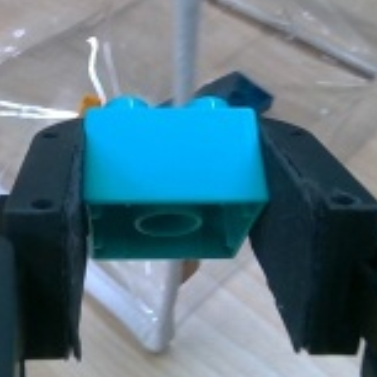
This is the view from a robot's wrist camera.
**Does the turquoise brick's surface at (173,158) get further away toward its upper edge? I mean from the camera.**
Yep

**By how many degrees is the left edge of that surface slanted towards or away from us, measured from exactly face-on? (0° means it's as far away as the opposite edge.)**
2 degrees towards

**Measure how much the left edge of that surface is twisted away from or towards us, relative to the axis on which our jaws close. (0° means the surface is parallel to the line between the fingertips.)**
3 degrees away

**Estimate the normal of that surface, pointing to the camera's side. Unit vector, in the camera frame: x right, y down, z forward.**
[0.06, -0.39, -0.92]

